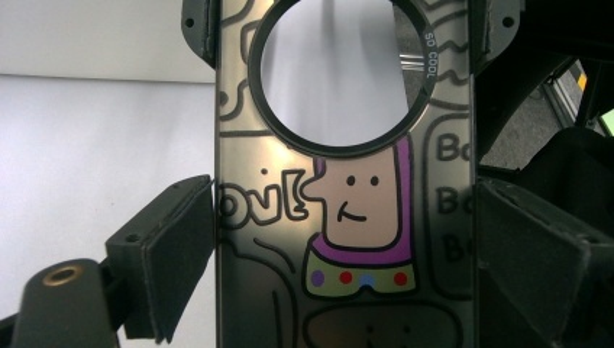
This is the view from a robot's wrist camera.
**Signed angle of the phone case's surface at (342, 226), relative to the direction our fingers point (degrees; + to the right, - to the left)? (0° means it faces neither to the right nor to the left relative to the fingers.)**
-4

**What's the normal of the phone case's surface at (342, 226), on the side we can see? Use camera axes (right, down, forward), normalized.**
(-0.07, -0.04, -1.00)

